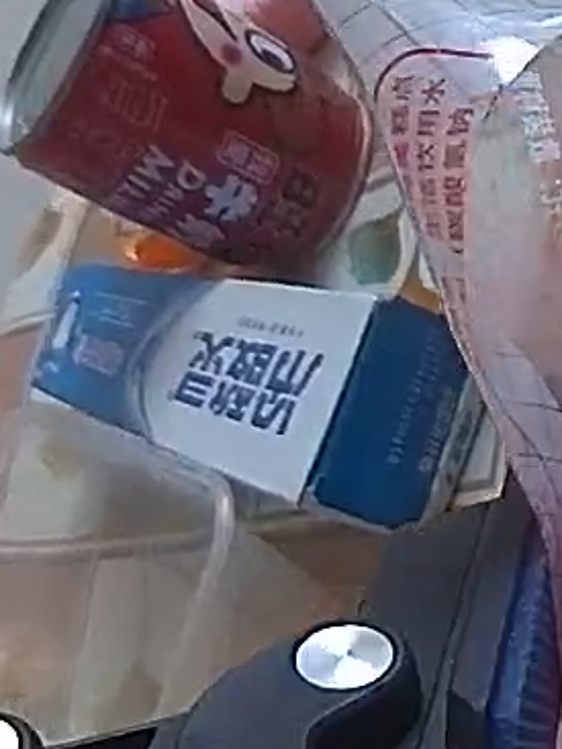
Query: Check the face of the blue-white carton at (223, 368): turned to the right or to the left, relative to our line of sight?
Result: To the left.
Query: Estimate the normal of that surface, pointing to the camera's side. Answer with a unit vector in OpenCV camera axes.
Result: x=-0.81, y=-0.38, z=-0.45
